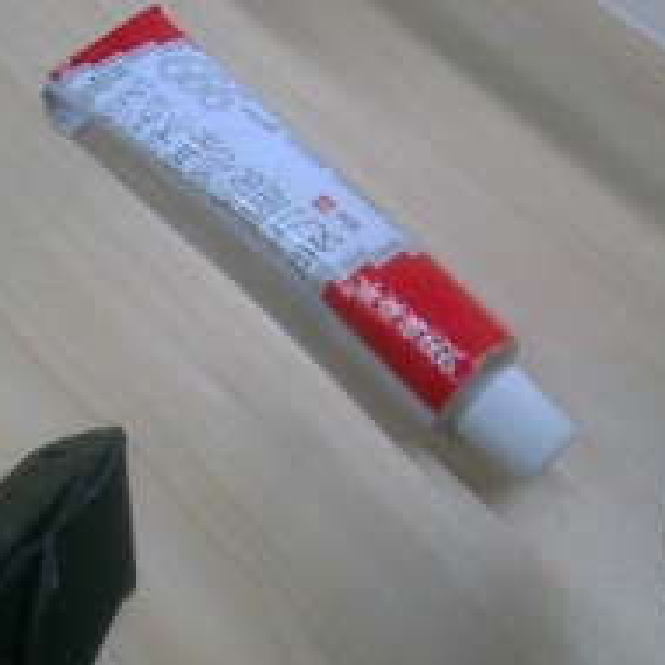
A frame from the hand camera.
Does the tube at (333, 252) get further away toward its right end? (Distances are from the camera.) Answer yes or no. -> No
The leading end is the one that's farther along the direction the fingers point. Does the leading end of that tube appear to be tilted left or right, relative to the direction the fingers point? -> Left
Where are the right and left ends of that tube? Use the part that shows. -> (552, 458) and (86, 23)
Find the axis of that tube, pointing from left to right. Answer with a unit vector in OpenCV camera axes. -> x=0.66, y=0.64, z=-0.39
